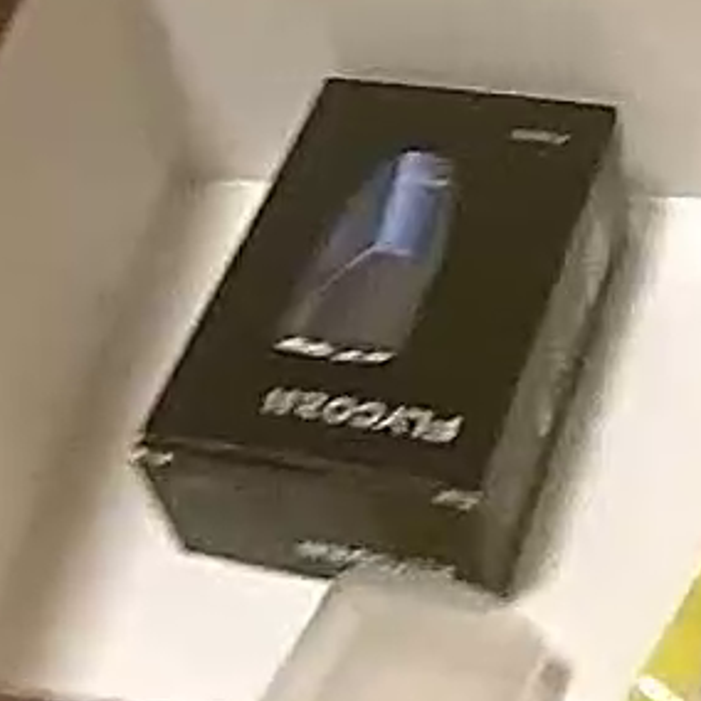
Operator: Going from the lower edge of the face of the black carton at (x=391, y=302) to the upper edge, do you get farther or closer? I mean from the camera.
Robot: Farther.
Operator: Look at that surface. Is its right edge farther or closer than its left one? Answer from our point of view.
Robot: Closer.
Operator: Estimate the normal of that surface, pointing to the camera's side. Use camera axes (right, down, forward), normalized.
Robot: x=-0.13, y=-0.67, z=-0.73
